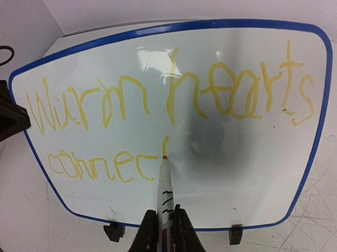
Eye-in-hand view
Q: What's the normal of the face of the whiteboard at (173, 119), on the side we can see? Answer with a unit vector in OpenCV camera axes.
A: [-0.15, 0.44, -0.88]
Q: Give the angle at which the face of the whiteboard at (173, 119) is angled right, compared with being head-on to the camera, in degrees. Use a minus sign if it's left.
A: -8
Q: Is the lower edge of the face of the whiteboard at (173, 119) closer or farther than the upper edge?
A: farther
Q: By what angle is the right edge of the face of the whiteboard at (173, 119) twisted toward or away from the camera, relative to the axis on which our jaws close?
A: toward by 10 degrees
